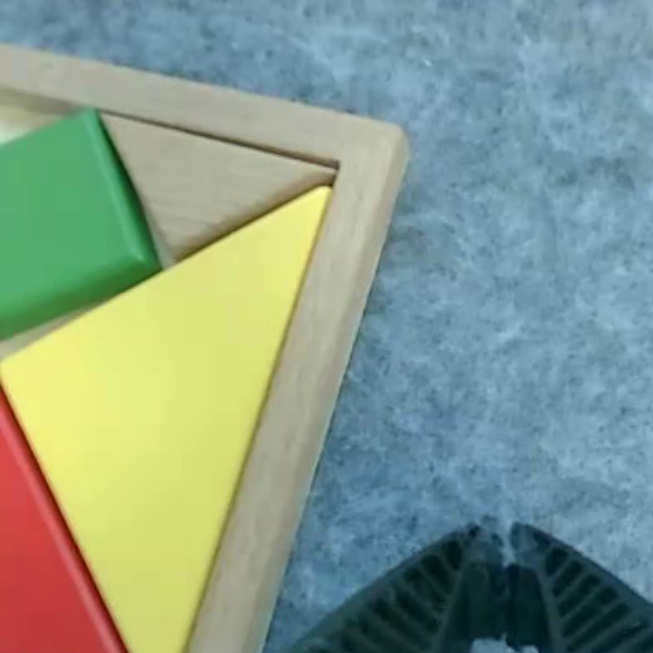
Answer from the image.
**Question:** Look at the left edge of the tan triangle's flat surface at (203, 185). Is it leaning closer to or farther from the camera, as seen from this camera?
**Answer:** farther

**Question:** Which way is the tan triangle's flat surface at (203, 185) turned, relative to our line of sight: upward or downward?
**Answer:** up

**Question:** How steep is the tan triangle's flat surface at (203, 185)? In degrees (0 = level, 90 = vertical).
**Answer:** 1 degree

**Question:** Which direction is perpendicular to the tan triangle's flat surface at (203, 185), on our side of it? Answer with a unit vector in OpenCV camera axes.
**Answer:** [-0.30, -0.30, -0.90]

